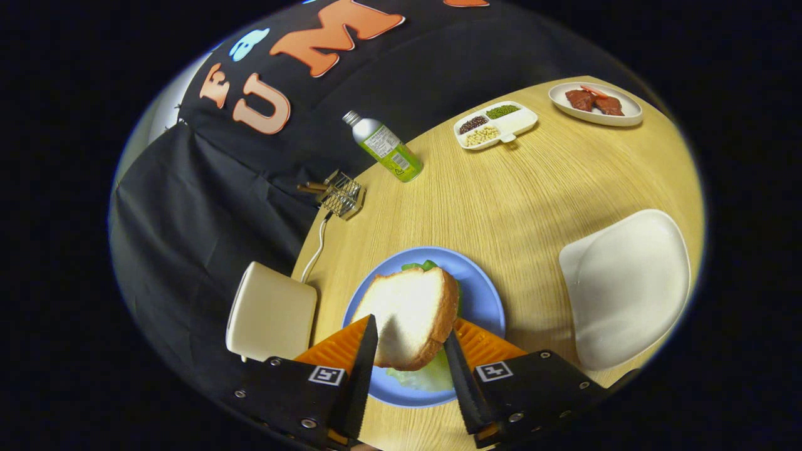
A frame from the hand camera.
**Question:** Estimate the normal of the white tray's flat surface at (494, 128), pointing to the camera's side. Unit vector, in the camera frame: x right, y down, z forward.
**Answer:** (-0.68, -0.49, -0.54)

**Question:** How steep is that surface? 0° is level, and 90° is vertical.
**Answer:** 1°

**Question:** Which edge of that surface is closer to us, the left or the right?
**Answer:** right

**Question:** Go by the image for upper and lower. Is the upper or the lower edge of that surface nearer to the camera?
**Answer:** lower

